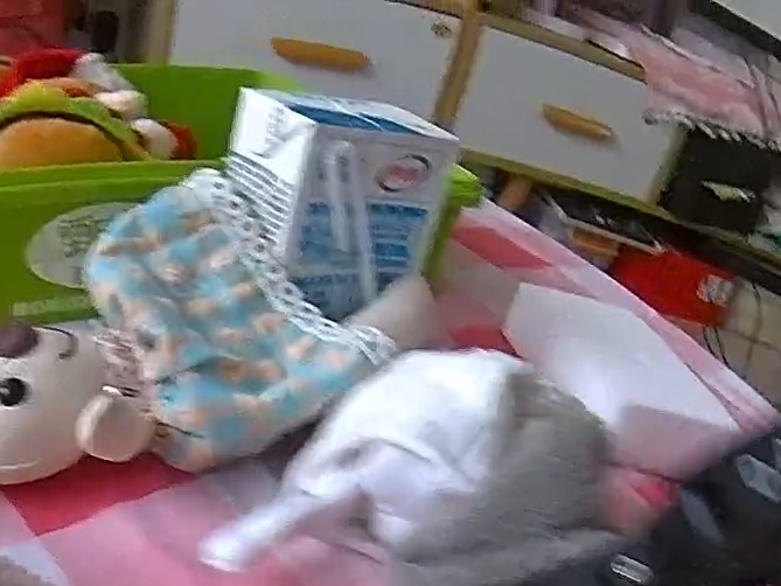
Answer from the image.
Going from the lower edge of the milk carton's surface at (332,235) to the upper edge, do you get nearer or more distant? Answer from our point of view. Nearer.
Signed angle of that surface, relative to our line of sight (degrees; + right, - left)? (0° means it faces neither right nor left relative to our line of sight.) 40
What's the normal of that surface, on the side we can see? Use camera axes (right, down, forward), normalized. (0.62, 0.46, -0.64)
